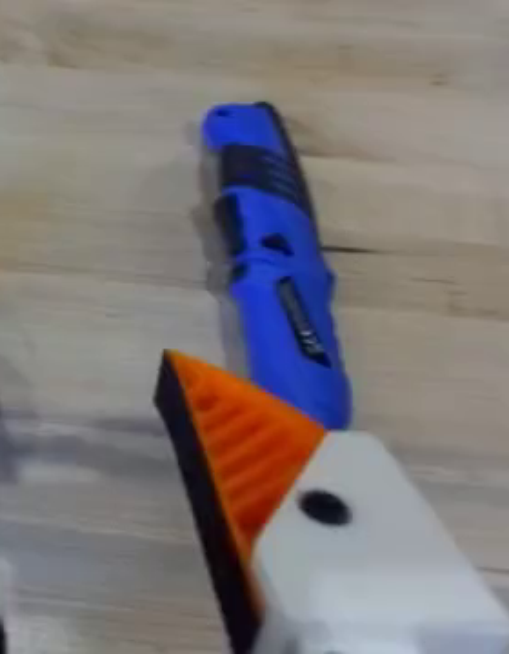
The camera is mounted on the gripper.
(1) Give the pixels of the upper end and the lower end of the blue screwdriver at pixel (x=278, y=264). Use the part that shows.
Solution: (x=243, y=97) and (x=312, y=432)
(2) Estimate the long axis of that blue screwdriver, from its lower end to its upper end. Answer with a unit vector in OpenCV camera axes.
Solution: (-0.17, -0.97, 0.17)
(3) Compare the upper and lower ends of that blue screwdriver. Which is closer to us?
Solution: Lower.
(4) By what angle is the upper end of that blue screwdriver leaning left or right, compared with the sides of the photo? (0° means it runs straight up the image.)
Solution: Left by 12 degrees.
